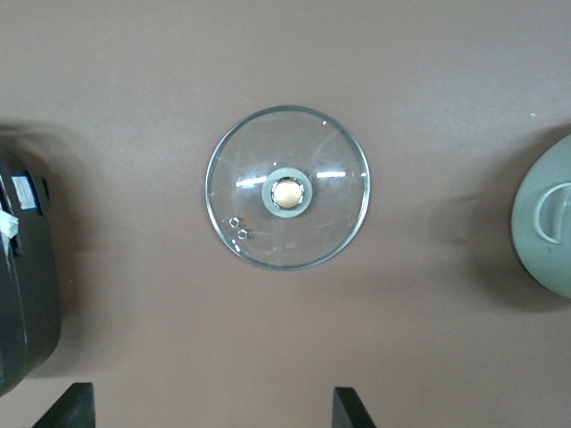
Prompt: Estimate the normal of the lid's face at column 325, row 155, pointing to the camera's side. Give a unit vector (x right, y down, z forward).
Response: (0.05, 0.09, -0.99)

